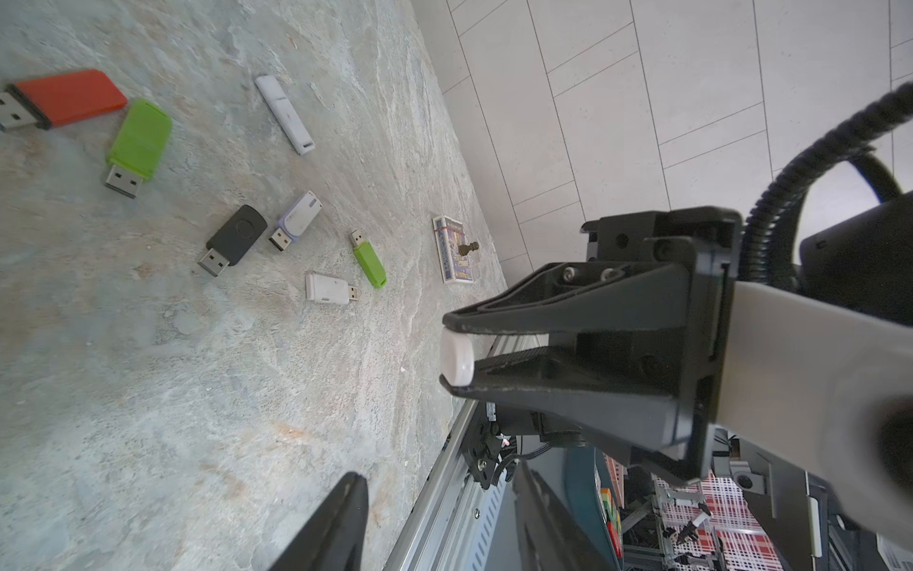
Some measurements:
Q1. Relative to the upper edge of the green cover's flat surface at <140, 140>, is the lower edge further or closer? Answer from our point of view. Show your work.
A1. Normal (right, down, forward): x=0.83, y=-0.26, z=-0.49
Result: closer

